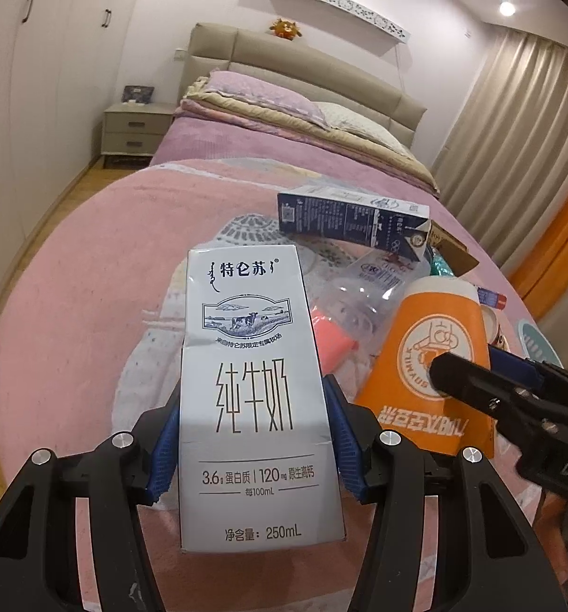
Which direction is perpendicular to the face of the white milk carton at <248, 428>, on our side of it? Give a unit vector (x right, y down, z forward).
x=0.11, y=-0.54, z=-0.84
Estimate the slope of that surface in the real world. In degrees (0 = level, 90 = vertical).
16°
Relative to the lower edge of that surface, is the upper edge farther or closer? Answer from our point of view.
Farther
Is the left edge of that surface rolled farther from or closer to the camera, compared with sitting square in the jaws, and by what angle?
1° closer to the camera
